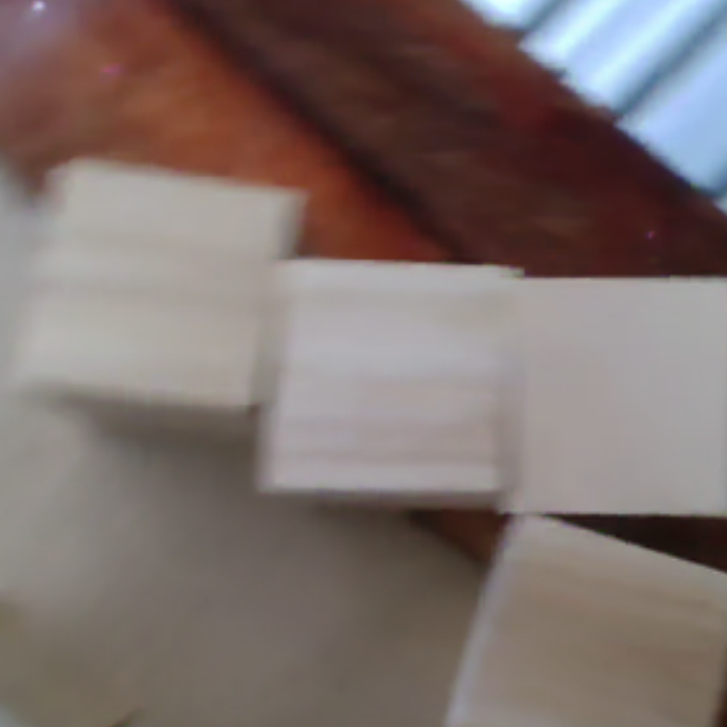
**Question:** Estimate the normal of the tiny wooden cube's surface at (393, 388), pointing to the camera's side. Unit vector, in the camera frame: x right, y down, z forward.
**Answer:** (-0.07, -0.18, -0.98)

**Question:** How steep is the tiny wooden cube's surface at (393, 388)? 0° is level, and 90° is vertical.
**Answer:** 3 deg

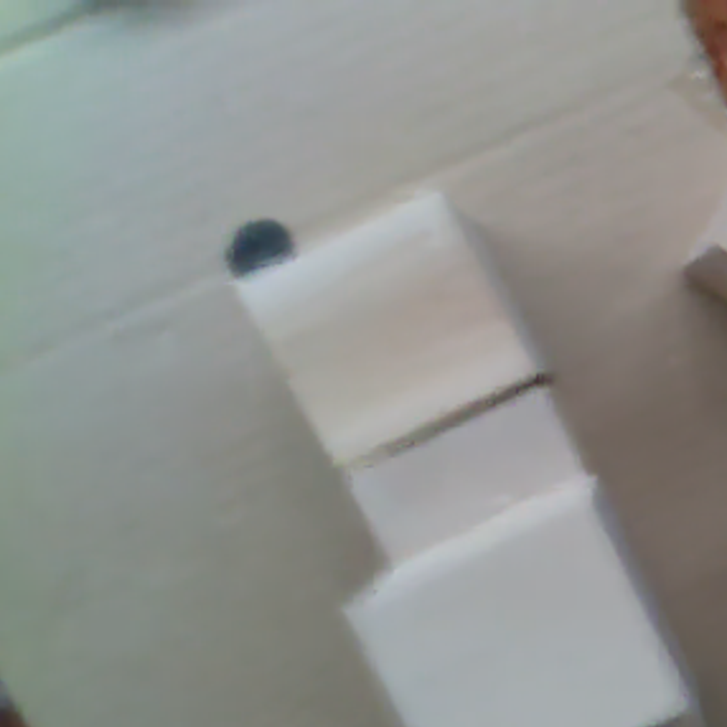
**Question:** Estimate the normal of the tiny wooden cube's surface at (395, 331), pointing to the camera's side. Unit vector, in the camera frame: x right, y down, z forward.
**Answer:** (-0.20, 0.00, -0.98)

